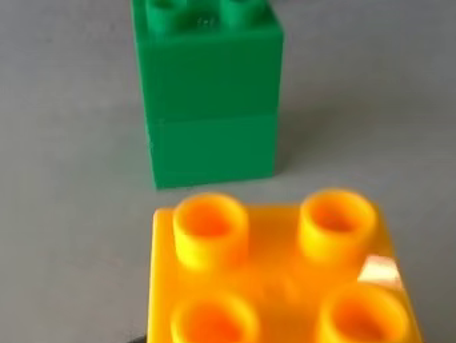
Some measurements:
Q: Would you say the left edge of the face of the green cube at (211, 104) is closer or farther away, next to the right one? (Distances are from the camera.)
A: closer
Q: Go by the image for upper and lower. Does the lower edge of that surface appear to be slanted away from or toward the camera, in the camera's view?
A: away from the camera
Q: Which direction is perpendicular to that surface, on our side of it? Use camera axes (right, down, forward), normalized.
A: [0.15, 0.62, -0.77]
